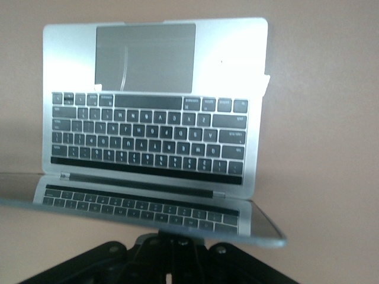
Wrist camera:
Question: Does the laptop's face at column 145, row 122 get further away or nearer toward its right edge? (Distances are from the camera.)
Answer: nearer

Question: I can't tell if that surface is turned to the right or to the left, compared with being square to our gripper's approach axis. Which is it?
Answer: left

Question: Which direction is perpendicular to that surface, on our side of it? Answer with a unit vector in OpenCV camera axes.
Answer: (-0.21, 0.06, -0.98)

